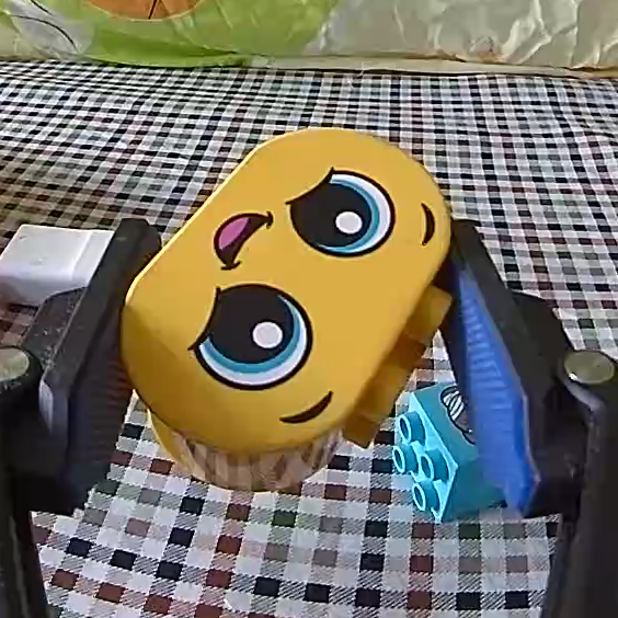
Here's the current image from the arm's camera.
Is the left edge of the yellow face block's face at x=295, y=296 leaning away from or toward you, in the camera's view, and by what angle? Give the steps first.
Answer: Normal (right, down, forward): (0.06, -0.45, -0.89)
Result: 3° toward me
